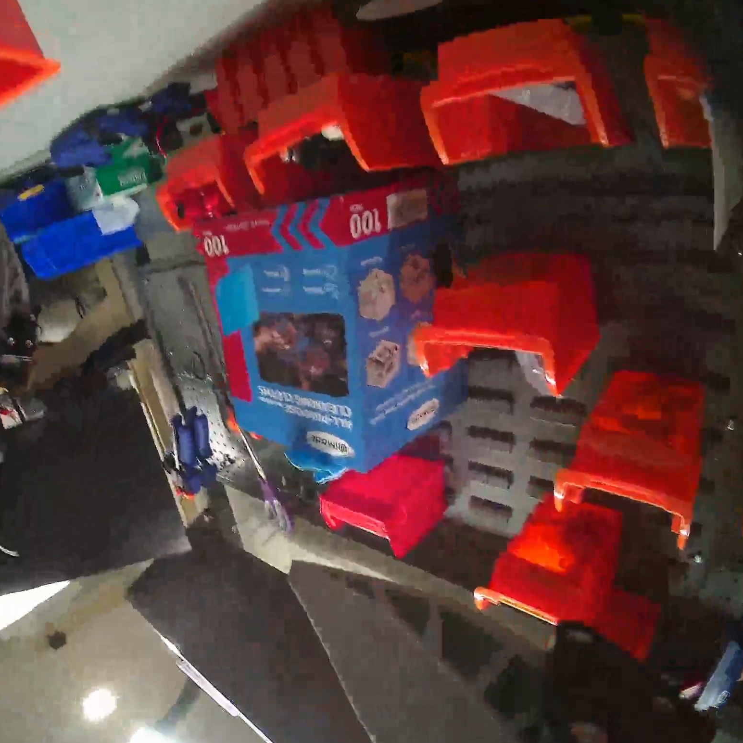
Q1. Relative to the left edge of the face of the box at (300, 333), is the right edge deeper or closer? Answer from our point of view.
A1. Closer

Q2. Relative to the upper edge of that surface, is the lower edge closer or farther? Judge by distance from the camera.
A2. Farther

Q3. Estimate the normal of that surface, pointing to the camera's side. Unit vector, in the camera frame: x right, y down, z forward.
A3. x=-0.57, y=0.33, z=-0.75

